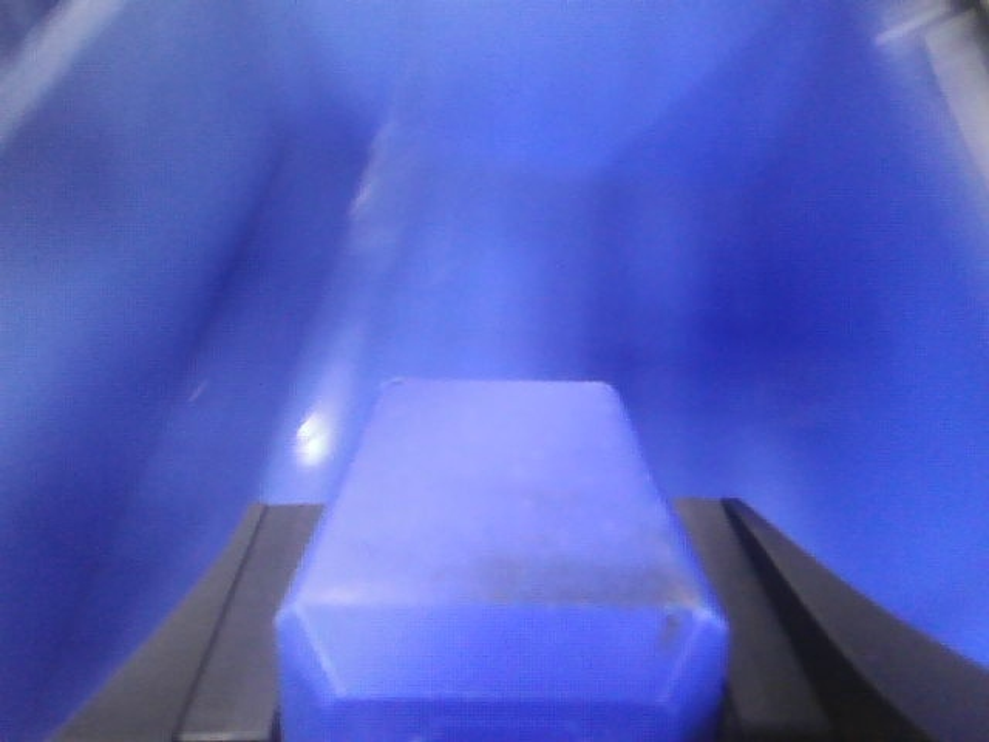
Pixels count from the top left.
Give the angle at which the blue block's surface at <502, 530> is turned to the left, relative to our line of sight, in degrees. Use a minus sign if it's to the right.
-1
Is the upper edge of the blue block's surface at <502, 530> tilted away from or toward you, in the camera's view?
Away from me
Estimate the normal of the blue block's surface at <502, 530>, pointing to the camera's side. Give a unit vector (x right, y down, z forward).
[0.00, -0.92, -0.38]
